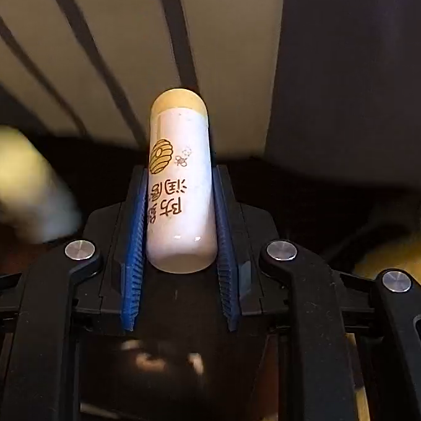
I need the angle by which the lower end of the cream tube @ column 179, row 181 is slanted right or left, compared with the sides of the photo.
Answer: 0 degrees
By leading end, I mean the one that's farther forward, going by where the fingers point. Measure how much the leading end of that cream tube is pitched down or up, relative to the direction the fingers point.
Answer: 24 degrees up
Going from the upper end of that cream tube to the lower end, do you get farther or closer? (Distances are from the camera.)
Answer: Closer
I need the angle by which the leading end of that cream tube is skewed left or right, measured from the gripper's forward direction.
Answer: 0 degrees
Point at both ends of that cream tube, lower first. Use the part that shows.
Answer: column 179, row 273 and column 178, row 88
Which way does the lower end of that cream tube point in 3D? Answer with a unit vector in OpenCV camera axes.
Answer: x=0.06, y=0.84, z=-0.54
